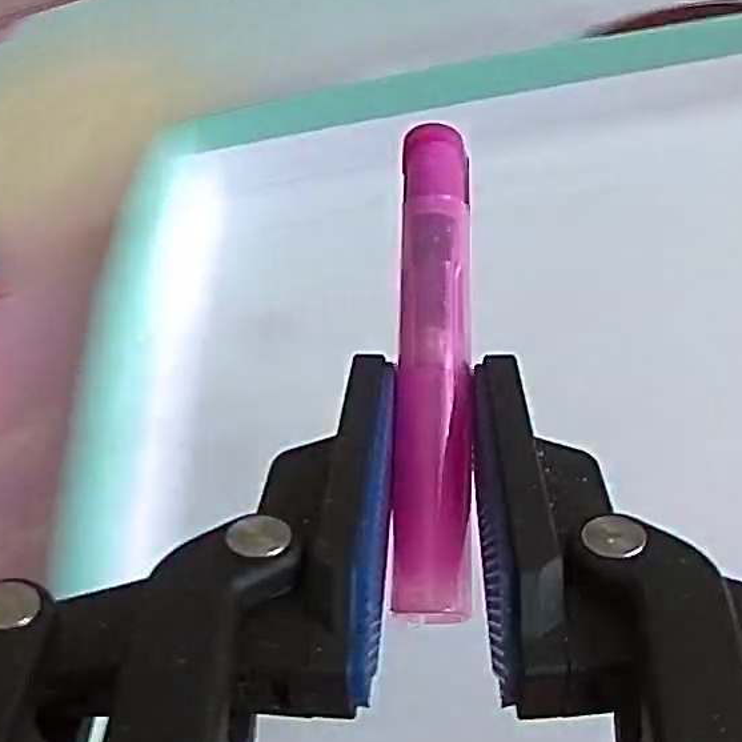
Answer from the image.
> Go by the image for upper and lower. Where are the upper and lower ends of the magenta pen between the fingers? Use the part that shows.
<436, 123> and <429, 624>
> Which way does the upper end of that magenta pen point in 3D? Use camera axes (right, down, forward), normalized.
[0.05, -0.93, 0.38]
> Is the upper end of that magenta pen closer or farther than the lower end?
Farther.
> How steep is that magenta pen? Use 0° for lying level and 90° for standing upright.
6°.
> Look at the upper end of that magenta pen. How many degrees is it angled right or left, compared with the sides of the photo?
Right by 1°.
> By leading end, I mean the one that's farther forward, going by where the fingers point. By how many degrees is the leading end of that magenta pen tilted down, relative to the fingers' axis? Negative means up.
-39
